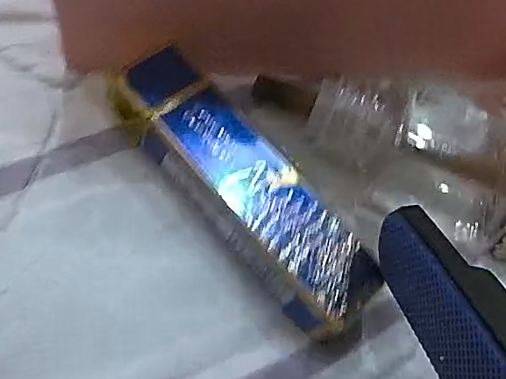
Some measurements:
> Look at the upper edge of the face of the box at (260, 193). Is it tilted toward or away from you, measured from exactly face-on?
Away.
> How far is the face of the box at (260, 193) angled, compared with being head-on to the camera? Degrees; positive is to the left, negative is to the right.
-14
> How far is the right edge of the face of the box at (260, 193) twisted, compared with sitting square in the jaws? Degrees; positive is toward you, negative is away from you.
-2
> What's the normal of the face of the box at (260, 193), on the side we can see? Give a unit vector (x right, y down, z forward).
[0.22, -0.38, -0.90]
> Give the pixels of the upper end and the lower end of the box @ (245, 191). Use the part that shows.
(128, 67) and (361, 313)
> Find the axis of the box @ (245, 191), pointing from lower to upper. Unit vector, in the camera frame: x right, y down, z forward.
[-0.68, -0.72, 0.15]
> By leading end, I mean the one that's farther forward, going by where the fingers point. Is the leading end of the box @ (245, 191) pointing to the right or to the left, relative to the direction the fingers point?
Left.
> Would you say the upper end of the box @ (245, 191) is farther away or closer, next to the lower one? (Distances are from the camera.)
Farther away.
